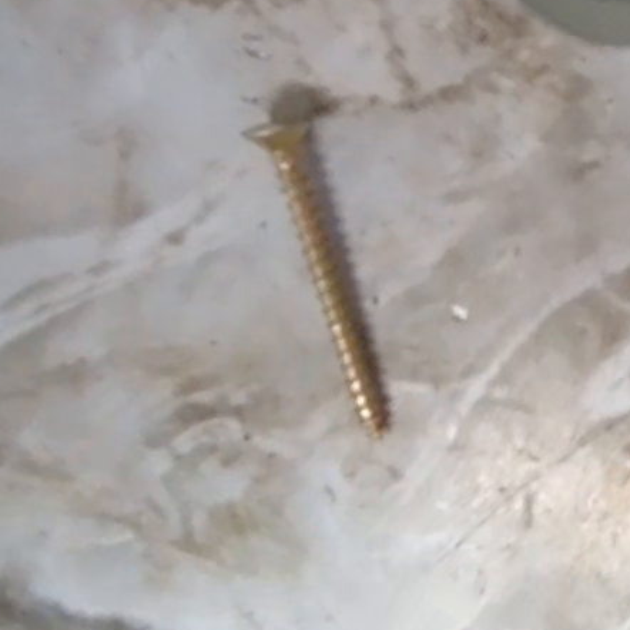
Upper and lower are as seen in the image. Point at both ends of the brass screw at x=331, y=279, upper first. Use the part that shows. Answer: x=280, y=116 and x=381, y=434
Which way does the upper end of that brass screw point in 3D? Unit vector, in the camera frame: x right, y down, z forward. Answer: (-0.29, -0.95, -0.07)
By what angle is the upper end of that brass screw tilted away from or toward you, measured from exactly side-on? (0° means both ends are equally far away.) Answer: 3° toward.
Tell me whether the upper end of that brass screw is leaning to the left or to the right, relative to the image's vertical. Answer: Left.
